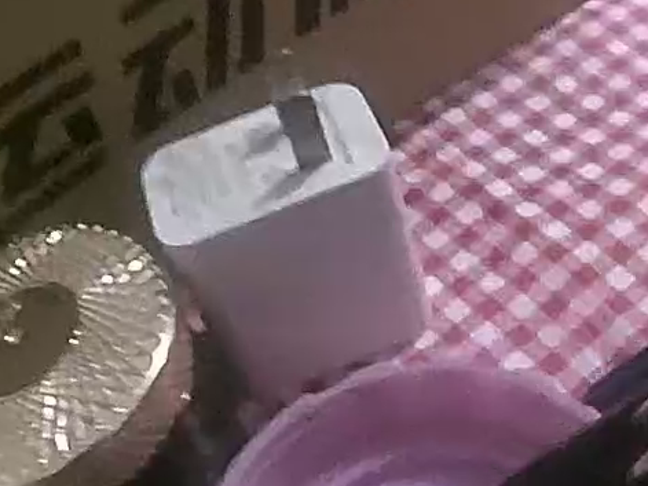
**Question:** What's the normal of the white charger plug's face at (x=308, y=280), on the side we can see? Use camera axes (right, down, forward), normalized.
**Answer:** x=0.28, y=0.64, z=-0.72

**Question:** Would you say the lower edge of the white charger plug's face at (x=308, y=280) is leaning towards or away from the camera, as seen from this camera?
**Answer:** Away.

